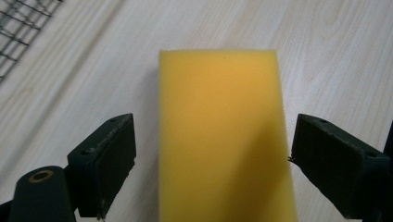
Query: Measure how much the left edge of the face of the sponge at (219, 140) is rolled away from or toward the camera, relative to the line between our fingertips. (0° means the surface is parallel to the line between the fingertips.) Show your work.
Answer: Normal (right, down, forward): (0.06, -0.19, -0.98)
Line between the fingertips: (1.00, 0.00, 0.00)
Result: 3° toward the camera
